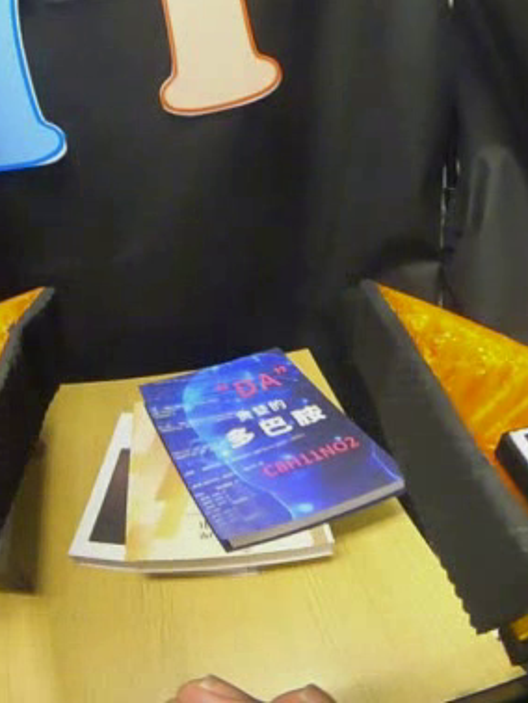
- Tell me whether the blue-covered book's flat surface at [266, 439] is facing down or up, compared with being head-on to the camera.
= up
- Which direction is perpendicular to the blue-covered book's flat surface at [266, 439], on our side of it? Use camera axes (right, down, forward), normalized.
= x=-0.15, y=-0.73, z=-0.67
